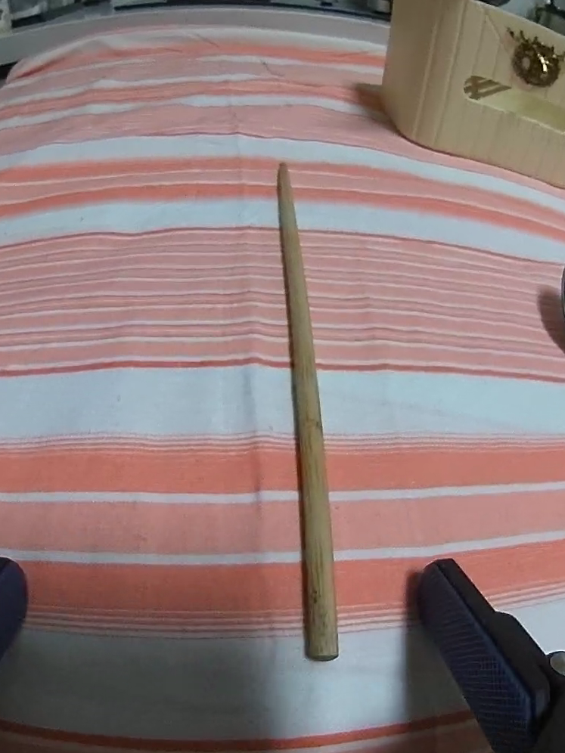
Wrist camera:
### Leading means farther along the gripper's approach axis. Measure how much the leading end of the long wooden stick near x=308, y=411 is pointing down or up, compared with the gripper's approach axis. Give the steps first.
Ends: upper x=278, y=163; lower x=320, y=660
Axis, lower to upper (right, down, forward): x=-0.04, y=-0.77, z=0.64
Fingers: x=-0.14, y=-0.15, z=0.98
Result: 42° up

